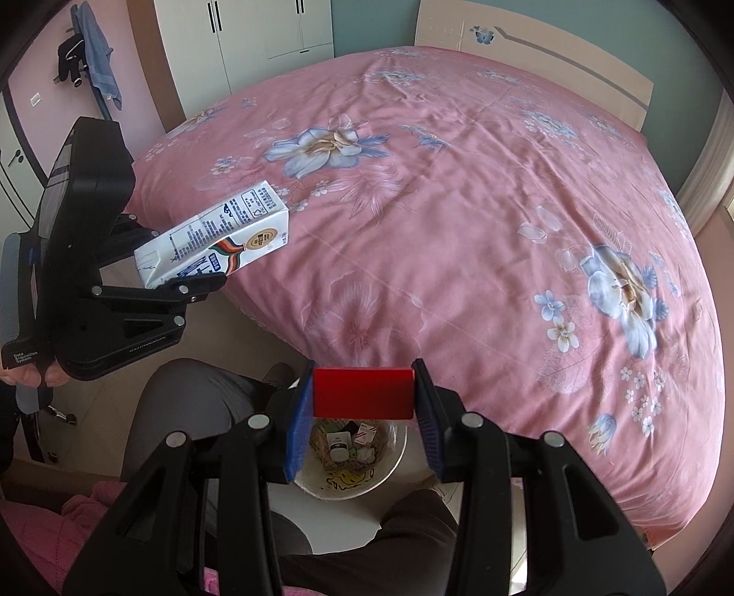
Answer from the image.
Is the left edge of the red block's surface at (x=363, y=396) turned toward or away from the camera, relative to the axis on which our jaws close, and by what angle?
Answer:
1 degree away from the camera
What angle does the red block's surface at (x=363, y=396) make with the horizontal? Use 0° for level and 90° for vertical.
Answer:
26 degrees
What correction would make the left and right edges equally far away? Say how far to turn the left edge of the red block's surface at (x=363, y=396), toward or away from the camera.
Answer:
turn it 1 degree toward the camera
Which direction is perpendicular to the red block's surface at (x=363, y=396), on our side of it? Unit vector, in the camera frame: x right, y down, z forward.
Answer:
[0.00, -0.10, -1.00]
